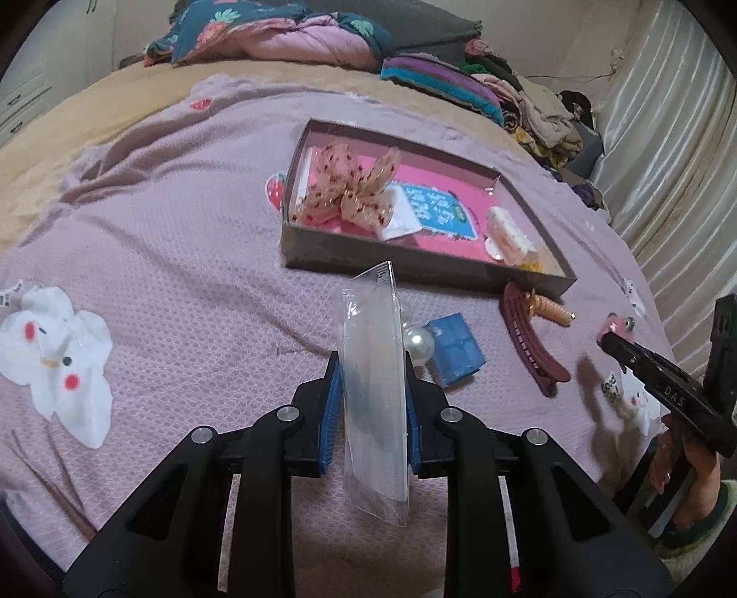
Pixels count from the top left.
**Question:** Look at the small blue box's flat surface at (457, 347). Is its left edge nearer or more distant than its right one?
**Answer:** Nearer.

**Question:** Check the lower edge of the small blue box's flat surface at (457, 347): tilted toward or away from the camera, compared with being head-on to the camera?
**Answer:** Toward the camera.

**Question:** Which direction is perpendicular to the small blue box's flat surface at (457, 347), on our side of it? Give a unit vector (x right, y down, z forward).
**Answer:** (0.24, -0.52, -0.82)

